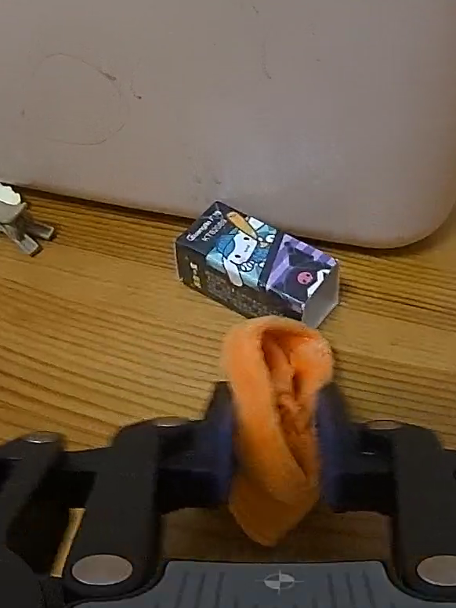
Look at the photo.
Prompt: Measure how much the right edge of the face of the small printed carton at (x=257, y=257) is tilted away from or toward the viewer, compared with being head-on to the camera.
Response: 2° toward

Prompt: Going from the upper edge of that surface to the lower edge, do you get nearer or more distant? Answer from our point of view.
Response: nearer

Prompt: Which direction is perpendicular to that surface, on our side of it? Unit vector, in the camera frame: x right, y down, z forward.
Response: (-0.07, -0.61, -0.79)

